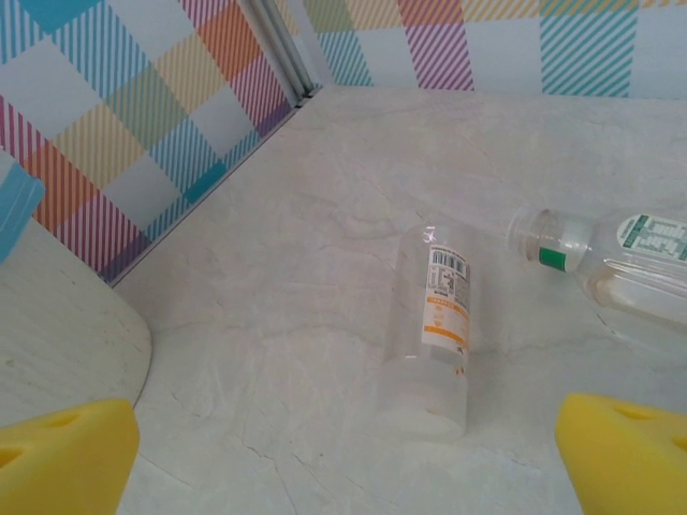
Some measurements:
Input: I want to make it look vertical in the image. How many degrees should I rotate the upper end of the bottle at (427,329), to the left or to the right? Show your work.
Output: Ends: upper (436,225); lower (418,439)
Result: turn it 5 degrees left
